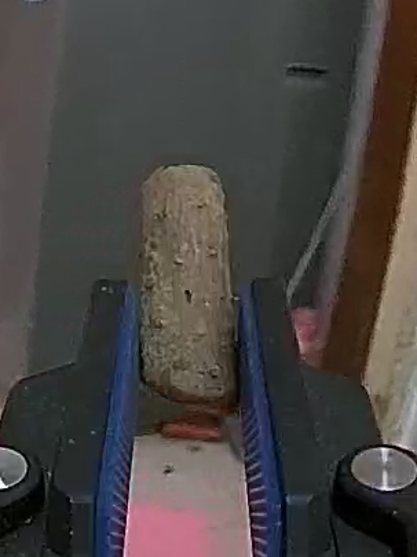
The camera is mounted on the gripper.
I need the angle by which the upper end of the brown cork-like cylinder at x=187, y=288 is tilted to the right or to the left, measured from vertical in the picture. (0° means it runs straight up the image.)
2 degrees left
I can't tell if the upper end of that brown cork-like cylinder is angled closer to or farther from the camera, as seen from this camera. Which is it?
Farther
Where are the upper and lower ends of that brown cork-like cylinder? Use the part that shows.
x=183, y=164 and x=191, y=411
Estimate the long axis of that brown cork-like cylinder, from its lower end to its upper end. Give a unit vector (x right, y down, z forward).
x=-0.04, y=-0.88, z=0.47
